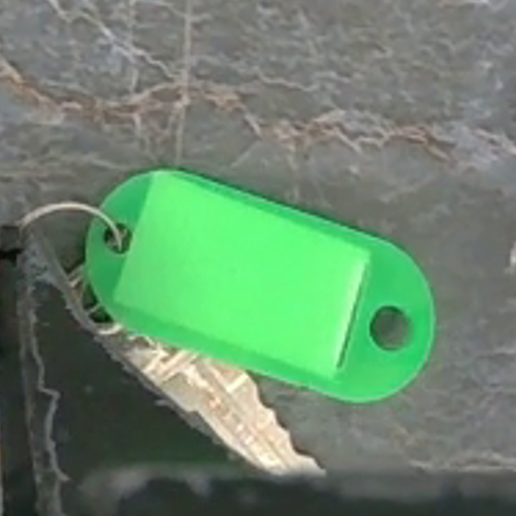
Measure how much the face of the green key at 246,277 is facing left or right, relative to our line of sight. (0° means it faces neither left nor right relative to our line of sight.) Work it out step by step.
Normal (right, down, forward): x=0.27, y=0.06, z=-0.96
Result: Right by 15 degrees.
